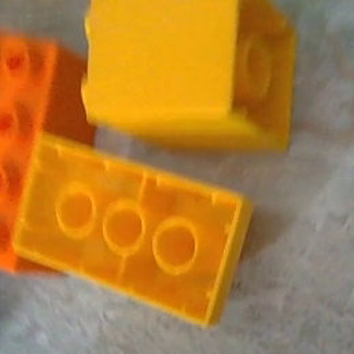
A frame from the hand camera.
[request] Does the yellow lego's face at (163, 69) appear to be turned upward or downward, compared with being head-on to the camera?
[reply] Upward
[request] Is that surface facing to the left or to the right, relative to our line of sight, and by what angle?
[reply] 37° to the left
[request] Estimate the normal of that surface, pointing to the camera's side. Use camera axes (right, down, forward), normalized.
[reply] (-0.56, -0.16, -0.81)
